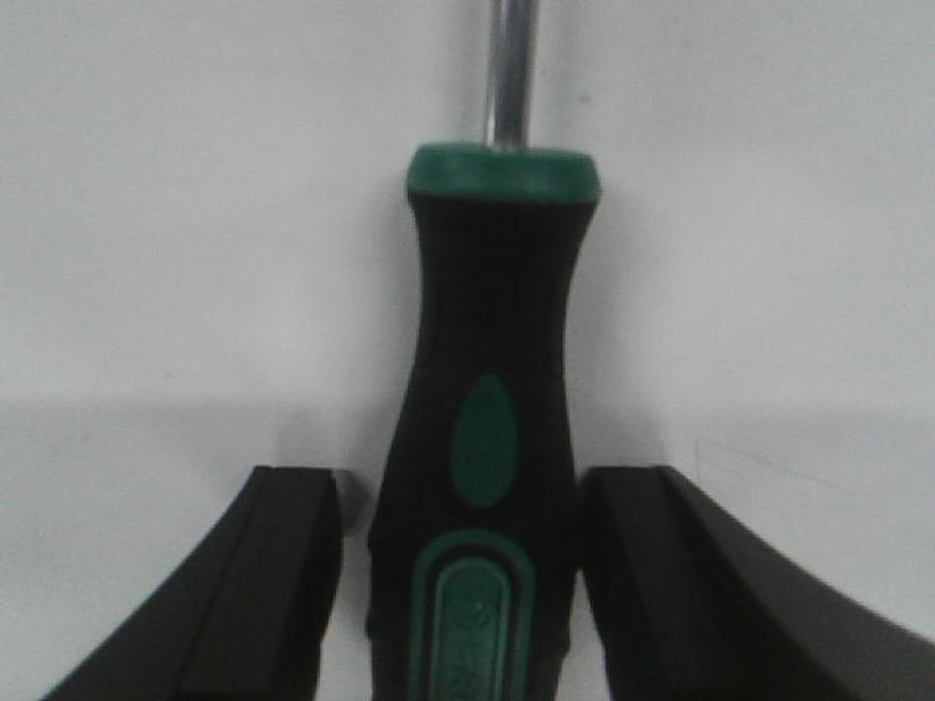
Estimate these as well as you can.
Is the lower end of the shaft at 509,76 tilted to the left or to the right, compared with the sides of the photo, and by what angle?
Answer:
3° left
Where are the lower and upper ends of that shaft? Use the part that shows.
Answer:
505,148 and 513,0
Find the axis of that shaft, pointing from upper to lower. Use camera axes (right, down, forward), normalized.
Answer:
(-0.04, 0.95, 0.32)
